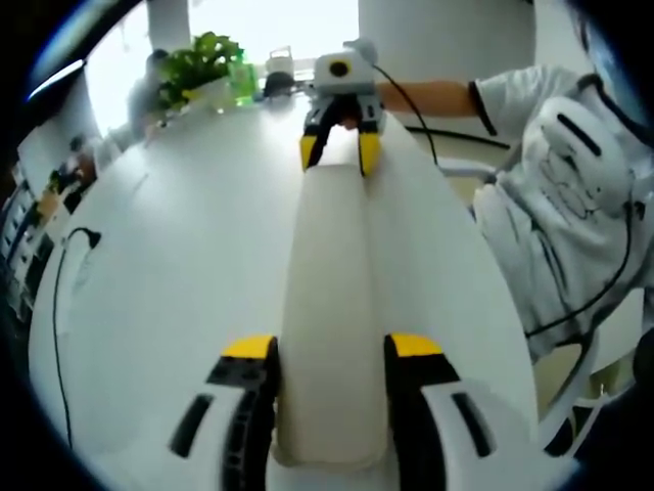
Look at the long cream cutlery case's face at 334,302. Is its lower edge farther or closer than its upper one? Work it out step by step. Normal (right, down, forward): (-0.07, -0.64, -0.77)
Result: Closer.
